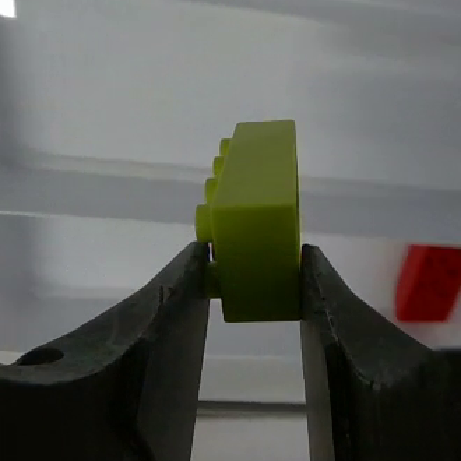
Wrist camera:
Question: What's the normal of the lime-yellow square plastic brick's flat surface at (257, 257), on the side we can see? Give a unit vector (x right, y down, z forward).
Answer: x=-0.09, y=0.48, z=-0.87

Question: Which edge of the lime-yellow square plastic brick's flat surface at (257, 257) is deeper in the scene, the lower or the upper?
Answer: Lower

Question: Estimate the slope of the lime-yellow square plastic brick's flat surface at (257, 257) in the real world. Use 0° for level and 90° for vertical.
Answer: 11 degrees

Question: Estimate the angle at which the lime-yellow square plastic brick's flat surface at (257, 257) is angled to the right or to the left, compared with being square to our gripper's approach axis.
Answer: 1 degree left

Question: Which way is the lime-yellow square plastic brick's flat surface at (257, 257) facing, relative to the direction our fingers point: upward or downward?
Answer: Up

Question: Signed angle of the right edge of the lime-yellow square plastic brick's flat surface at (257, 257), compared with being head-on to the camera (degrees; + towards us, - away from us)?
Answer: 3

